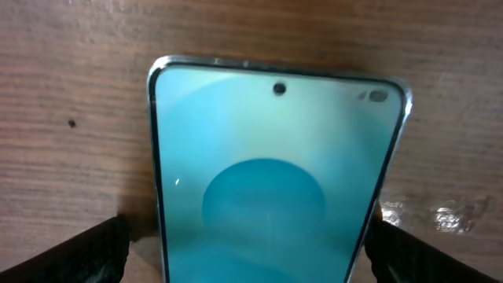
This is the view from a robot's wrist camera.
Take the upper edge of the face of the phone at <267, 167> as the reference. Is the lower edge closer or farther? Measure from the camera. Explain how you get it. Normal (right, down, forward): x=-0.03, y=0.39, z=-0.92
Result: Farther
